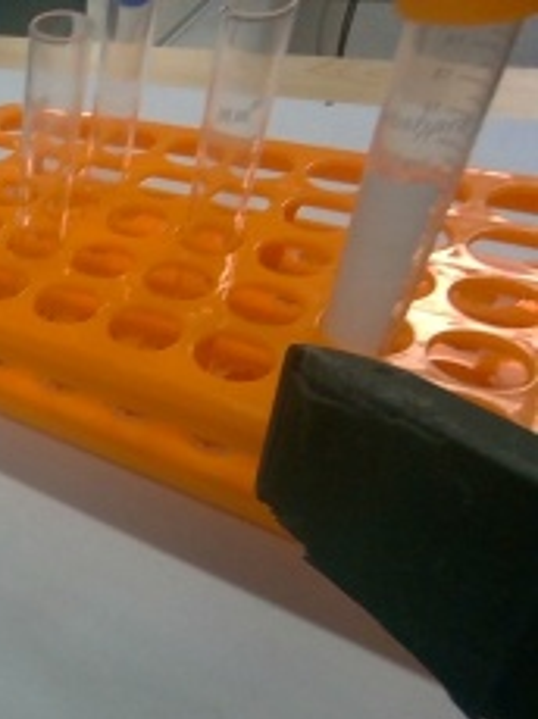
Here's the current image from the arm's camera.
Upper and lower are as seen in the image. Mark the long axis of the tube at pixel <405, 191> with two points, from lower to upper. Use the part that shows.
<350, 350> and <475, 1>

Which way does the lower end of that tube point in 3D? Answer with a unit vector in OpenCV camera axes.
x=-0.16, y=0.74, z=0.65

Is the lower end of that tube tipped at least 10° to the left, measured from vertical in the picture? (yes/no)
Yes

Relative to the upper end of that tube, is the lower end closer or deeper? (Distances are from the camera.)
Deeper

